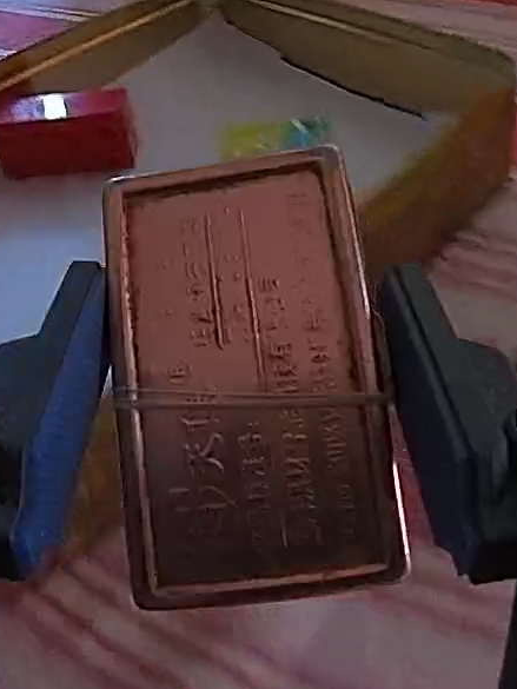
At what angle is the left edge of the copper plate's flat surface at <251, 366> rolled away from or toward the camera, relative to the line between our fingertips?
away from the camera by 7 degrees
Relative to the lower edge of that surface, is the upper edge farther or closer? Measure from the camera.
farther
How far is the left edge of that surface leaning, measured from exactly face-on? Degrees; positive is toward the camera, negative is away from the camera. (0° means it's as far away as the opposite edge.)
-6
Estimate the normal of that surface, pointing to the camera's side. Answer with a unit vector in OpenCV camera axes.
(-0.10, -0.27, -0.96)
